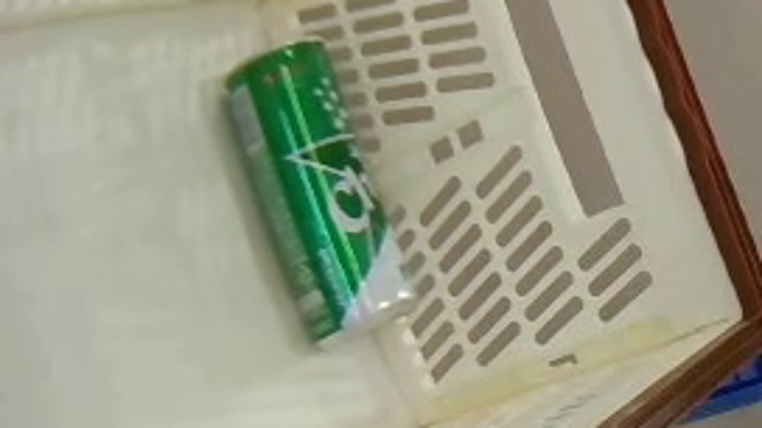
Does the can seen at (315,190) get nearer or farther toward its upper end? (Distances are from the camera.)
Farther
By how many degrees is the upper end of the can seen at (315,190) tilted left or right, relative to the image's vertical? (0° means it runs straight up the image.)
19 degrees left
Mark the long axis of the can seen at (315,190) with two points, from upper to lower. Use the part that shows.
(270,51) and (366,328)
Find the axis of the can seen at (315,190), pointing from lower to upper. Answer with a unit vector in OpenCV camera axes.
(-0.36, -0.92, 0.12)
